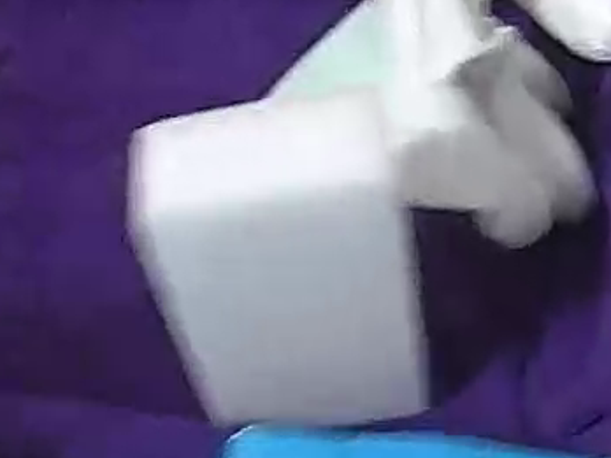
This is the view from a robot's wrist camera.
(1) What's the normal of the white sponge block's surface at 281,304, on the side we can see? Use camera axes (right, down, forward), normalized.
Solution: x=-0.01, y=0.70, z=-0.71
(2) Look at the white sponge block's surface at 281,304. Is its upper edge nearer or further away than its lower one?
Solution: nearer
